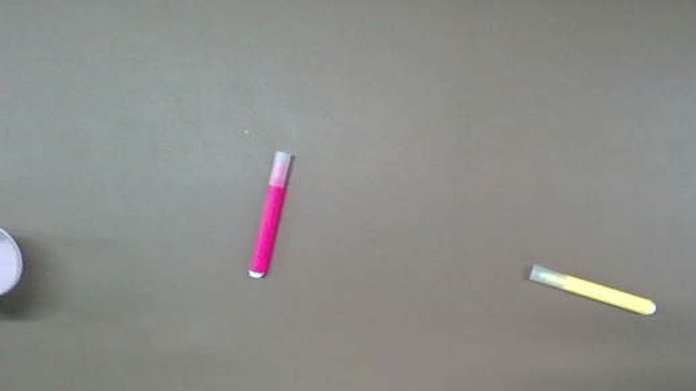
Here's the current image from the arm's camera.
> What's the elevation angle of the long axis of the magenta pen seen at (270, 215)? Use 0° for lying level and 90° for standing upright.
3°.
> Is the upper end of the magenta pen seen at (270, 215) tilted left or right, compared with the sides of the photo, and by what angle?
13° right.
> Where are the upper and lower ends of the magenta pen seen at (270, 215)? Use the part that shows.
(284, 152) and (256, 278)
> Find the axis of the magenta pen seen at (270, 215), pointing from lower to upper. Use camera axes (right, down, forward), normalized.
(0.24, -0.97, 0.01)
